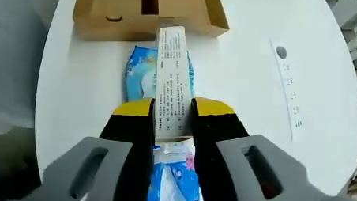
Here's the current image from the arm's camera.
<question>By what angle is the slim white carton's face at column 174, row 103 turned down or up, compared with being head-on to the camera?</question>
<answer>up by 25 degrees</answer>
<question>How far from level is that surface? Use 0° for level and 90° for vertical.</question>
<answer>22 degrees</answer>
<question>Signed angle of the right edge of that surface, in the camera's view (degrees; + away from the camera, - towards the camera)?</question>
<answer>-2</answer>
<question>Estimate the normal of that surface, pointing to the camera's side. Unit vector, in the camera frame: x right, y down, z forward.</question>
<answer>(-0.02, -0.44, -0.90)</answer>
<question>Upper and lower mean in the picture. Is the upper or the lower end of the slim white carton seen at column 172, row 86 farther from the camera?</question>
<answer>upper</answer>
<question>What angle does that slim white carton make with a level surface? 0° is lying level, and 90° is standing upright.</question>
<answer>17 degrees</answer>
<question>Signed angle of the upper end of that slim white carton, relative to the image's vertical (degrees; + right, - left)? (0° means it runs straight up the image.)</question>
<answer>-1</answer>
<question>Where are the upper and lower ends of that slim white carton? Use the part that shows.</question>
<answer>column 172, row 26 and column 173, row 144</answer>
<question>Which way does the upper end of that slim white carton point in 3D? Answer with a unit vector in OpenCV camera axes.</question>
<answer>(-0.03, -0.91, 0.42)</answer>
